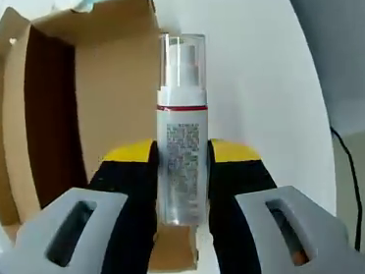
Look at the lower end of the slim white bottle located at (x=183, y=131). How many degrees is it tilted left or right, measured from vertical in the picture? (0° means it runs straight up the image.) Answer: 1 degree right
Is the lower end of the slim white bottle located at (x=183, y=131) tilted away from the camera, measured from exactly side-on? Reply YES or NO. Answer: YES
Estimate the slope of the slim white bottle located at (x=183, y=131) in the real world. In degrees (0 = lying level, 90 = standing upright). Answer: 7 degrees
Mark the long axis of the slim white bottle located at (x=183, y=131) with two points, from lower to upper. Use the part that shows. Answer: (x=185, y=225) and (x=181, y=34)
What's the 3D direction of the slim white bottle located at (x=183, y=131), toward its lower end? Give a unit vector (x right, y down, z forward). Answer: x=0.02, y=0.98, z=0.19
